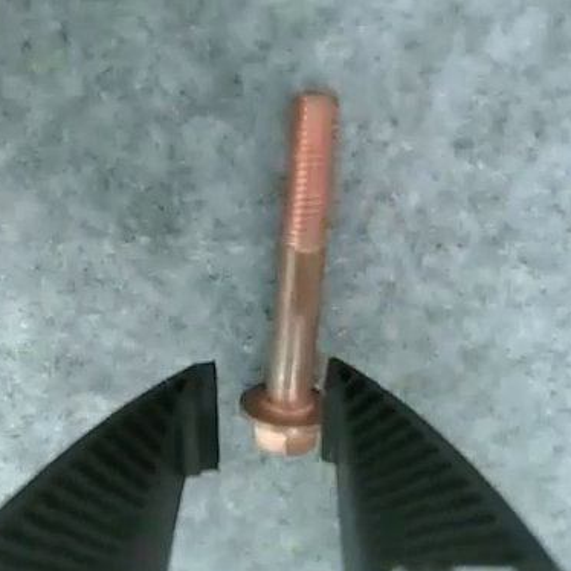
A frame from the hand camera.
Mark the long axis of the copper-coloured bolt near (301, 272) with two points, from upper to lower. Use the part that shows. (320, 92) and (281, 452)
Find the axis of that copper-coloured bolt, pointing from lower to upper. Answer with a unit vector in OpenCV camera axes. [0.09, -0.93, -0.34]
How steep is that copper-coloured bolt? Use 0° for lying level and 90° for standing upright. 3°.
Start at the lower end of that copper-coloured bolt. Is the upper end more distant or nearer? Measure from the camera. Nearer.
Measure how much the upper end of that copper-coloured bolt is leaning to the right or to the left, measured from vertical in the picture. To the right by 6°.
